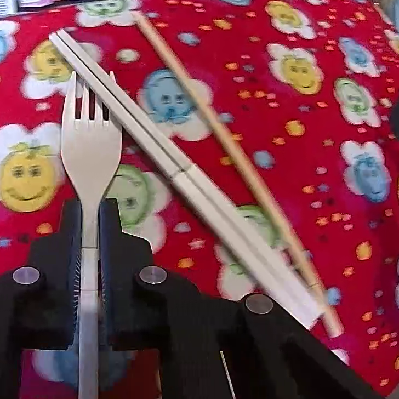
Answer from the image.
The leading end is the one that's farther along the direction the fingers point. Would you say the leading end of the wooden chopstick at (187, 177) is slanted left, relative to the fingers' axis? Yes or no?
yes
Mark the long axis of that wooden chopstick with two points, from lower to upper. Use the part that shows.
(315, 323) and (51, 34)
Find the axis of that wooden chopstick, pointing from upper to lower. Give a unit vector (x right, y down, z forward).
x=0.68, y=0.74, z=0.00
